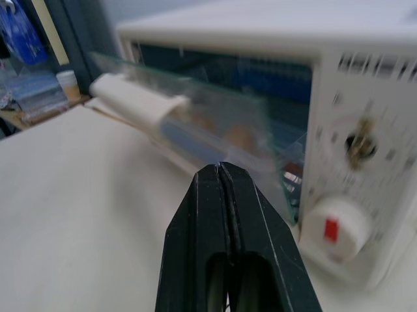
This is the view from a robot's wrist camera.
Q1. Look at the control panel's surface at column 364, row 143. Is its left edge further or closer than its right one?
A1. Further.

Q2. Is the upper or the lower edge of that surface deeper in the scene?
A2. The lower edge.

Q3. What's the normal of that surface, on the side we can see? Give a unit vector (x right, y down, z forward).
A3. [-0.79, 0.42, -0.45]

